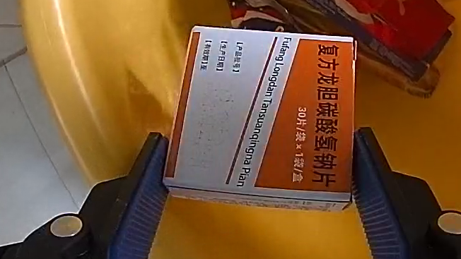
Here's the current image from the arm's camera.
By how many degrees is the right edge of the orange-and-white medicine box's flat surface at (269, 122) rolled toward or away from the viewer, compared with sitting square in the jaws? Toward by 4 degrees
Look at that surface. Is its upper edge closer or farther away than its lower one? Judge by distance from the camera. Farther away
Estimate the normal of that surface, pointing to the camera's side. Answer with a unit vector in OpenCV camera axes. (-0.12, -0.32, -0.94)
